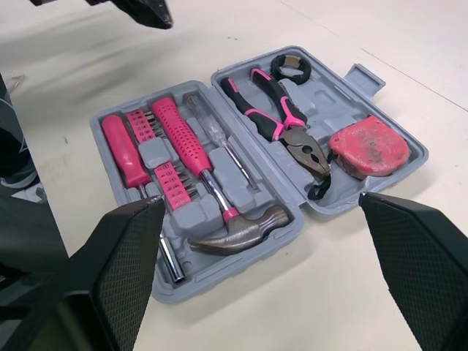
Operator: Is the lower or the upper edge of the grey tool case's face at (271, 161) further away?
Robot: The upper edge
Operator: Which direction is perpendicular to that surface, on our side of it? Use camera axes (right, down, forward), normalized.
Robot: [-0.03, -0.59, -0.81]
